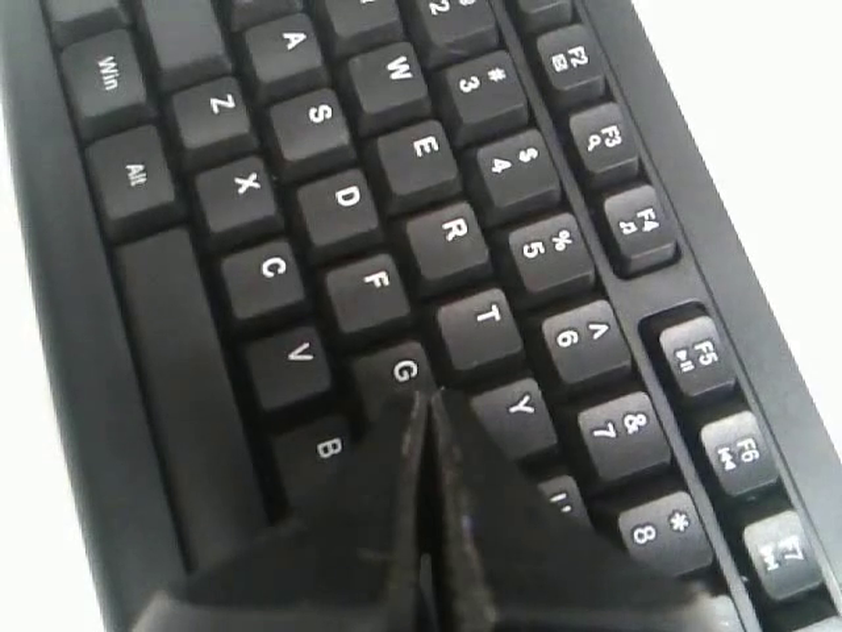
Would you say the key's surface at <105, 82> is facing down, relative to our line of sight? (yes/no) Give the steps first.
Normal (right, down, forward): x=-0.07, y=-0.15, z=-0.99
Result: no
